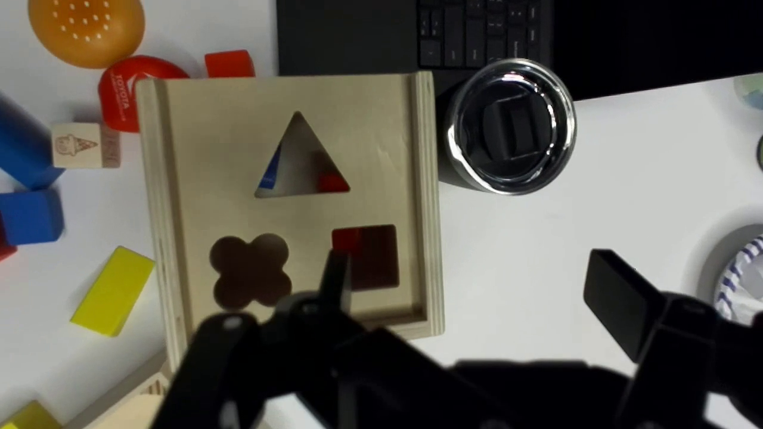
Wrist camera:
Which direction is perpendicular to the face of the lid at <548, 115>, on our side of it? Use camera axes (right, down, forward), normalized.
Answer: x=0.22, y=0.04, z=-0.98
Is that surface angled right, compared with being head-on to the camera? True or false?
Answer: True
